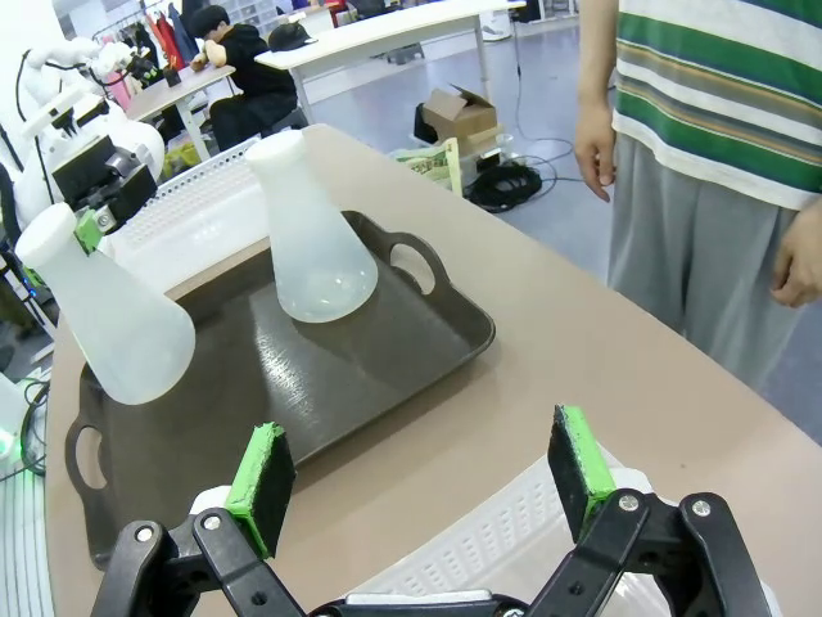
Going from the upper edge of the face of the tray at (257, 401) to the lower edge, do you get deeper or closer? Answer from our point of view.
closer
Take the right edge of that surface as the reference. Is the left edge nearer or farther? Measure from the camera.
farther
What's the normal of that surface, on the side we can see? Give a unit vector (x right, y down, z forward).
x=-0.20, y=-0.71, z=-0.67
